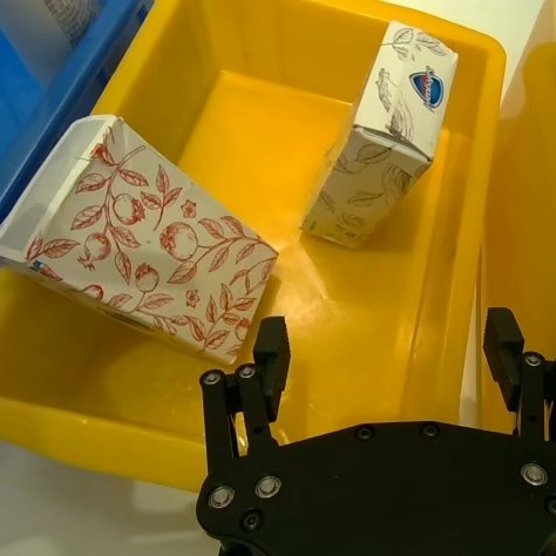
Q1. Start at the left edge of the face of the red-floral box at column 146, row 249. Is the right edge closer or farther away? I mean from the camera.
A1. Farther away

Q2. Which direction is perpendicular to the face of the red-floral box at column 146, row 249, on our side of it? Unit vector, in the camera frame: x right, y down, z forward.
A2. [0.73, 0.02, -0.69]

